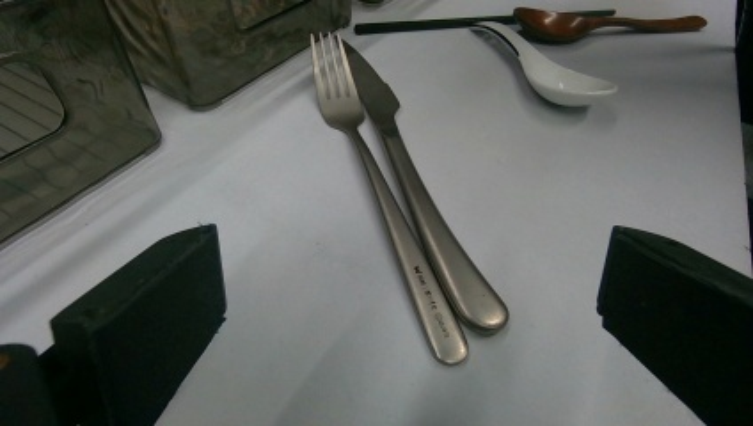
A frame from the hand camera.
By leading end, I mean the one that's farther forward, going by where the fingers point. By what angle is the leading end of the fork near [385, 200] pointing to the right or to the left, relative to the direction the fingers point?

Left by 21°.

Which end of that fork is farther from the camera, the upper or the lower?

Upper.

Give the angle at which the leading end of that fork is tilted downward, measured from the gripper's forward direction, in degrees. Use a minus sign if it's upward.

-34

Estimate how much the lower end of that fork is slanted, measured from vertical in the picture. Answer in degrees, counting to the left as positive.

-24

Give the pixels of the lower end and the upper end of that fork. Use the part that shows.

[458, 363] and [312, 35]

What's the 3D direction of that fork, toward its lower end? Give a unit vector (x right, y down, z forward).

x=0.31, y=0.75, z=-0.59

